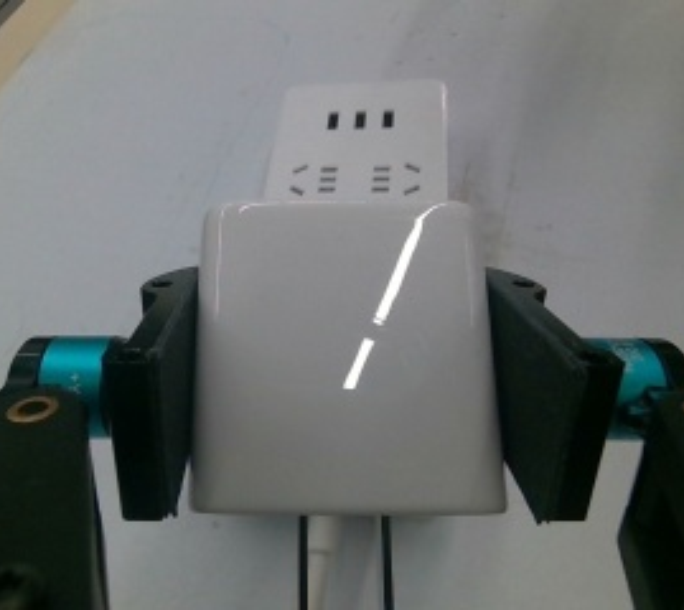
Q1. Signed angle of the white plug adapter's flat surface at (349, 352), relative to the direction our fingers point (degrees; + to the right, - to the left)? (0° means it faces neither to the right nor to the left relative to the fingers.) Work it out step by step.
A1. Normal (right, down, forward): [0.06, -0.28, -0.96]
Fingers: [-0.09, -0.30, 0.95]
Result: -2

